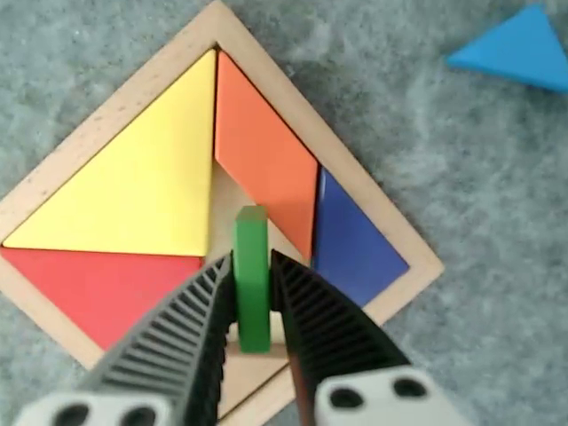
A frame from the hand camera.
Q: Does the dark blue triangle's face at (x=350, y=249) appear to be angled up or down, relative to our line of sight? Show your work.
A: Normal (right, down, forward): x=0.05, y=0.17, z=-0.98
Result: down
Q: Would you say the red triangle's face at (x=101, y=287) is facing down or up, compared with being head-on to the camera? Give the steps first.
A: Normal (right, down, forward): x=0.06, y=0.14, z=-0.99
Result: down
